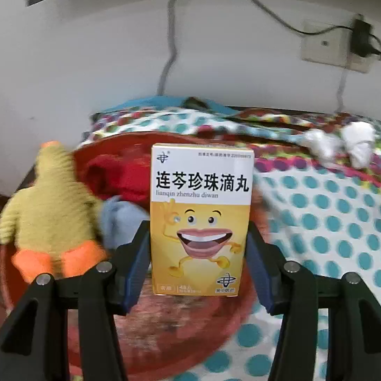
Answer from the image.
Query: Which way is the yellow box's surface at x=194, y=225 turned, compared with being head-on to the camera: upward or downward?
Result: Down.
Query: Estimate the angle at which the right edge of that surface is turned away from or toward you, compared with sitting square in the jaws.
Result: 0°.
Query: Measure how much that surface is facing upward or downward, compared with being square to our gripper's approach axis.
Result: Up by 13°.
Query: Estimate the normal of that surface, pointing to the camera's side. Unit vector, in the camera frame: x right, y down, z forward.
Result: (-0.02, 0.15, -0.99)
